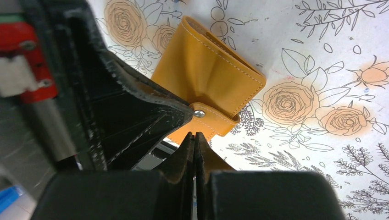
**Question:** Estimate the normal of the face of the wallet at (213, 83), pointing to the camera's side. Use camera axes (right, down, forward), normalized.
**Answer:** (-0.24, 0.57, -0.78)

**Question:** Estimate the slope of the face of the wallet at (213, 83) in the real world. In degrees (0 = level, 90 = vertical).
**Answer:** 6 deg

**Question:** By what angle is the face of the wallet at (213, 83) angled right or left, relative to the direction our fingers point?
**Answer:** left by 13 deg

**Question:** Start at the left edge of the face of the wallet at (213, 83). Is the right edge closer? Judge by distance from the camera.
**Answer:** yep

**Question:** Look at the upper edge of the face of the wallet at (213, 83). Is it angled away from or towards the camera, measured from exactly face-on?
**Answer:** towards

